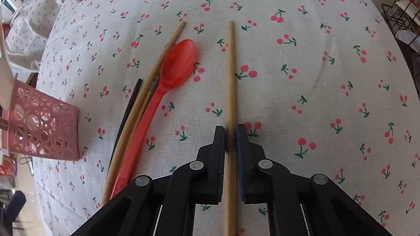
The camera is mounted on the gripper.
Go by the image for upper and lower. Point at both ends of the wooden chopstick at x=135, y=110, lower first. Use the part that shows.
x=104, y=205 and x=184, y=20
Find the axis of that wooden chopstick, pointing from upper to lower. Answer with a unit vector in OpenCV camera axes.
(-0.37, 0.92, -0.11)
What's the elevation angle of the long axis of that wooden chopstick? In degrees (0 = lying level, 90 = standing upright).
4°
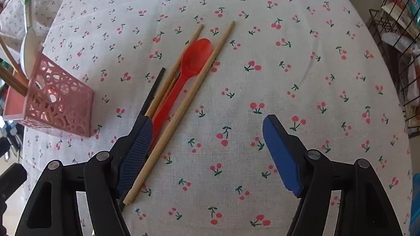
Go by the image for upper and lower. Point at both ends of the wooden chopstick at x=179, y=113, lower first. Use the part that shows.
x=126, y=205 and x=234, y=21
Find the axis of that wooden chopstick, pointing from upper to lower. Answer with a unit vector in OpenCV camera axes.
(-0.47, 0.87, -0.12)
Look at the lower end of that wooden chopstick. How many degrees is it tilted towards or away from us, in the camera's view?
towards us by 5°
